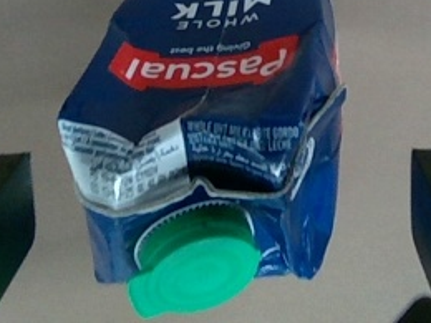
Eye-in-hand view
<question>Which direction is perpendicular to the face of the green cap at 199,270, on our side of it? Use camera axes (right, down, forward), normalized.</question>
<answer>(0.15, 0.68, -0.72)</answer>
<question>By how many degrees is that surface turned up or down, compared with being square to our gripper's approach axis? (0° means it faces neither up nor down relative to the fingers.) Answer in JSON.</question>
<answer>{"direction": "down", "degrees": 17}</answer>
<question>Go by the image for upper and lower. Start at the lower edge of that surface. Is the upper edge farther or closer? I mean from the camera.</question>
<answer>closer</answer>
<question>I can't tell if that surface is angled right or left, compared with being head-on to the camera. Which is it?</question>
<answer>right</answer>
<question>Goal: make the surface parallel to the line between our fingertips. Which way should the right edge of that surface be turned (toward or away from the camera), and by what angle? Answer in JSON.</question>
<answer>{"turn": "toward", "degrees": 11}</answer>
